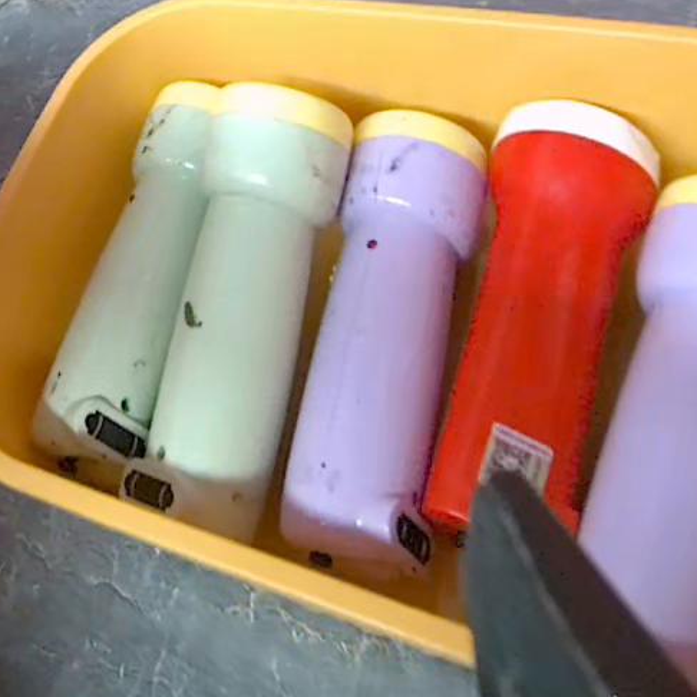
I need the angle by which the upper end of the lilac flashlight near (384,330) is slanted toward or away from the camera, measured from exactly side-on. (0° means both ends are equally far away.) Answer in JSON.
{"direction": "away", "degrees": 21}
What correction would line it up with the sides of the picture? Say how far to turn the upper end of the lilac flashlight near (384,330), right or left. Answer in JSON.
{"turn": "left", "degrees": 10}
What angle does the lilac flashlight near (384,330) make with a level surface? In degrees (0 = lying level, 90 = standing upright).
5°.
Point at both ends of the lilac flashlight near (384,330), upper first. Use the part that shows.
(424,113) and (340,572)
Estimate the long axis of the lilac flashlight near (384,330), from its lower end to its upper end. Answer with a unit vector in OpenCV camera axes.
(0.23, -0.92, 0.32)
